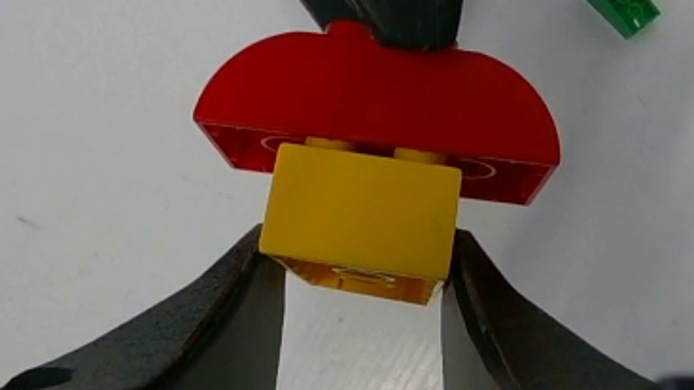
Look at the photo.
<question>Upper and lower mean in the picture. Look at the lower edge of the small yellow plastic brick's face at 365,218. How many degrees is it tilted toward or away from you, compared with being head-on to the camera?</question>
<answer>6 deg toward me</answer>
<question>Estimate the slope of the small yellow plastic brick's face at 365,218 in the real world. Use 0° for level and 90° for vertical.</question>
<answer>14 deg</answer>
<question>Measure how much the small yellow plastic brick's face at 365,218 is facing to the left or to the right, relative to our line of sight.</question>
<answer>3 deg to the left</answer>
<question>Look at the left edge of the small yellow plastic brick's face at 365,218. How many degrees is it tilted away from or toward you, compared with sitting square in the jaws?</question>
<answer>1 deg away from me</answer>
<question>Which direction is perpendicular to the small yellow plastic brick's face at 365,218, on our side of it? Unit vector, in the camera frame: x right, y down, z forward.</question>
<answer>x=-0.08, y=-0.13, z=-0.99</answer>
